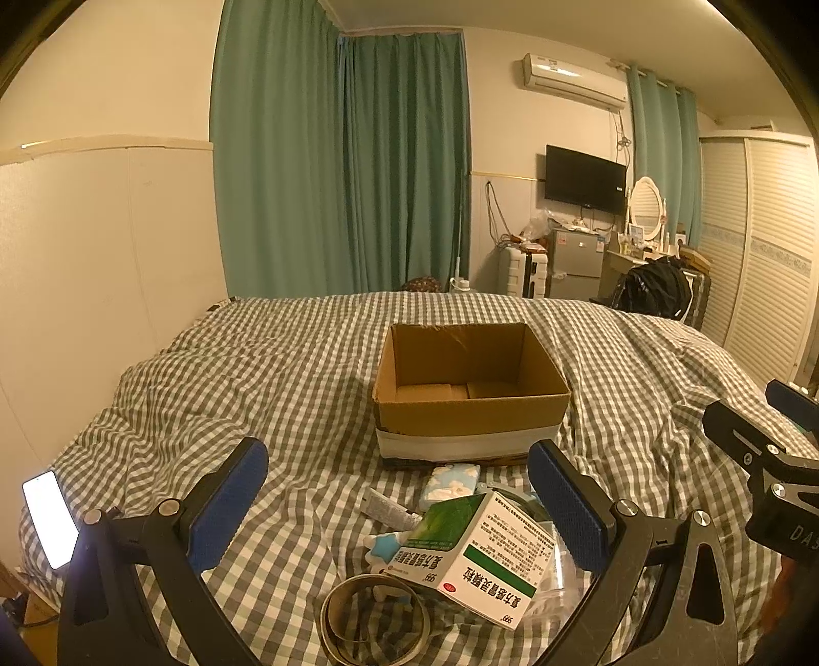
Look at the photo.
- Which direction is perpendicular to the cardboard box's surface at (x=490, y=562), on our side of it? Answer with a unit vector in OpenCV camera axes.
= x=0.43, y=-0.48, z=-0.76
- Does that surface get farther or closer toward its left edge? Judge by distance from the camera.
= closer
